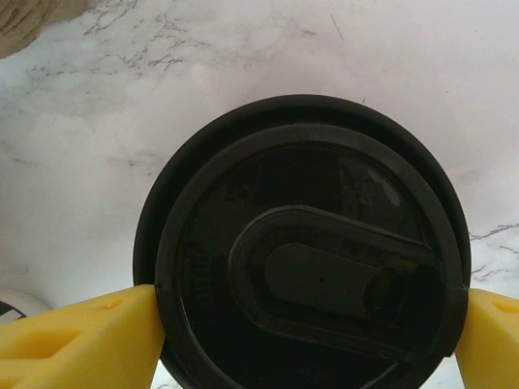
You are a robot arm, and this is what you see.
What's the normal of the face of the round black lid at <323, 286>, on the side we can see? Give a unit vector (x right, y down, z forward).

[-0.16, 0.13, -0.98]

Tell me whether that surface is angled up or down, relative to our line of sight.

Down

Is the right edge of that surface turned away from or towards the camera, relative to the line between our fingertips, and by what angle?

Towards by 2 degrees

